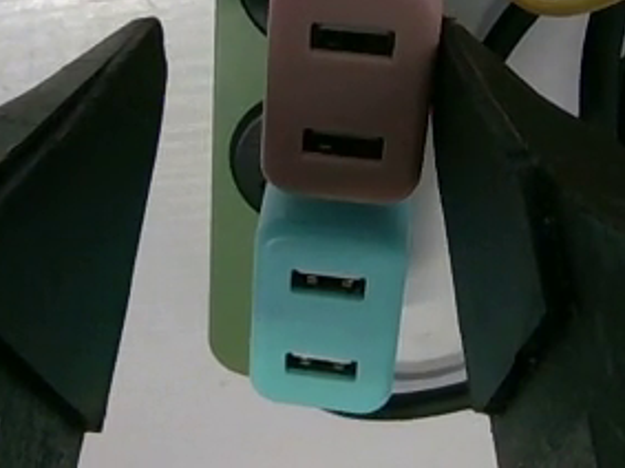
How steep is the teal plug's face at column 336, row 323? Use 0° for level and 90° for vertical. 6°
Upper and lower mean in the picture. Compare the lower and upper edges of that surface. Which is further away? The lower edge
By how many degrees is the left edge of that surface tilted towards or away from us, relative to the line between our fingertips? Away from us by 5°
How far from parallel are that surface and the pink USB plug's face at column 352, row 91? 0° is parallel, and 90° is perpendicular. 1°
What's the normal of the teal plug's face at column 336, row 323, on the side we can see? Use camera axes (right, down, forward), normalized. (-0.10, 0.58, -0.81)
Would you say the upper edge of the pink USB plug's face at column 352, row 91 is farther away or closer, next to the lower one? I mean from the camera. Closer
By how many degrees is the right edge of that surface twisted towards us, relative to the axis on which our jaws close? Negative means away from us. 4
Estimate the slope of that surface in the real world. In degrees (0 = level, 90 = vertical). 6°
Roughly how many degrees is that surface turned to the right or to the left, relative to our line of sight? To the left by 4°
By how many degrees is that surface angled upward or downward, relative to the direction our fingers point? Upward by 34°
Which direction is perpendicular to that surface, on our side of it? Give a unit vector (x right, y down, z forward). (-0.10, 0.57, -0.81)
